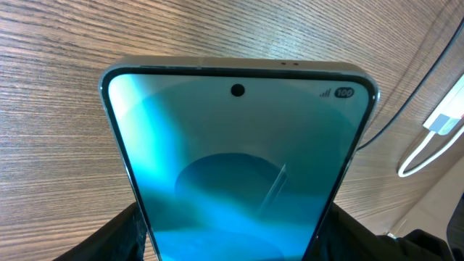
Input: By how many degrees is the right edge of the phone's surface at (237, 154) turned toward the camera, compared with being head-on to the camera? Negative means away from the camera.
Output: 0
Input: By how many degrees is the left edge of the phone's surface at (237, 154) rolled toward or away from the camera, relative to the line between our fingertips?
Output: away from the camera by 1°
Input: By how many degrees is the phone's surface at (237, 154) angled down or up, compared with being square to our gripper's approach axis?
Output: down by 6°
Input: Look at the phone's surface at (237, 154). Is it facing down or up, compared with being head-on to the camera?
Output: down
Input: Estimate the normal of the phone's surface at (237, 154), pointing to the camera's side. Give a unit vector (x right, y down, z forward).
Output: x=-0.02, y=0.53, z=-0.85
